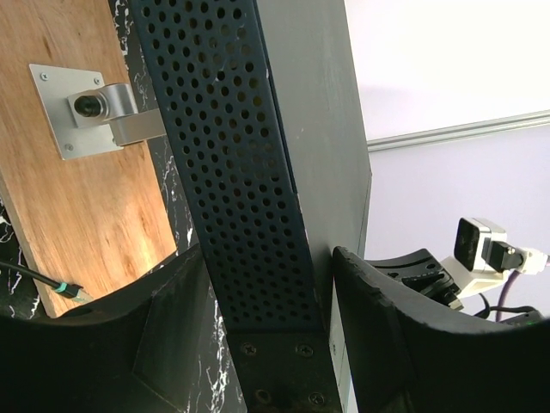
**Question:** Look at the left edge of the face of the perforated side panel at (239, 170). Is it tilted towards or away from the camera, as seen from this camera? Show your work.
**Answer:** Normal (right, down, forward): x=-0.28, y=0.32, z=-0.91
Result: away

